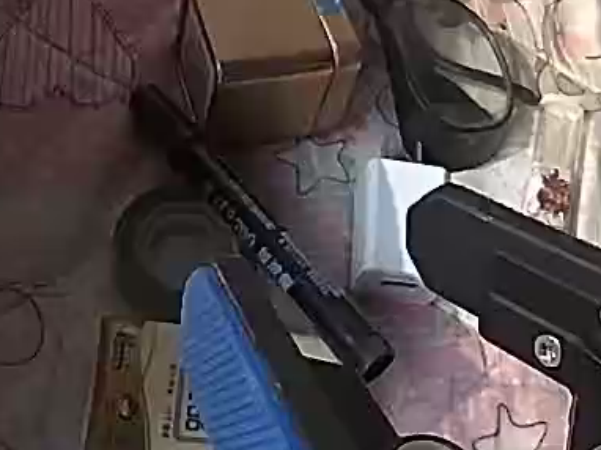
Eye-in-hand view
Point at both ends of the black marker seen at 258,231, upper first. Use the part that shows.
133,91 and 380,372
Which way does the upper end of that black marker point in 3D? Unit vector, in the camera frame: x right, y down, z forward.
[-0.61, -0.64, 0.47]
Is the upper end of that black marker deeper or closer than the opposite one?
Deeper
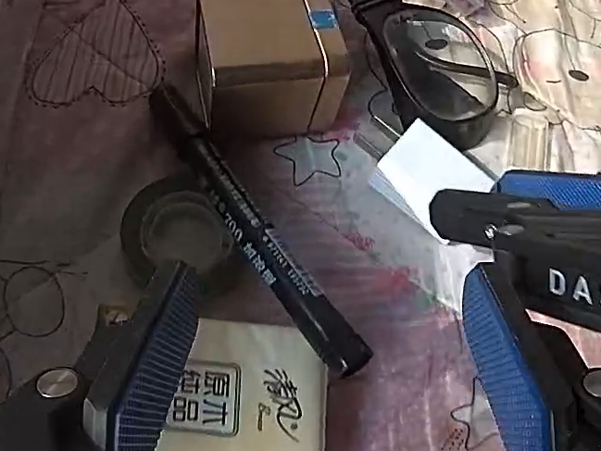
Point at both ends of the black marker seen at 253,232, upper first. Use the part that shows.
157,89 and 356,371
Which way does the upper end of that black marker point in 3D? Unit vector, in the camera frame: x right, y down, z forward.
[-0.55, -0.71, 0.43]
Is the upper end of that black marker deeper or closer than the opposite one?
Deeper
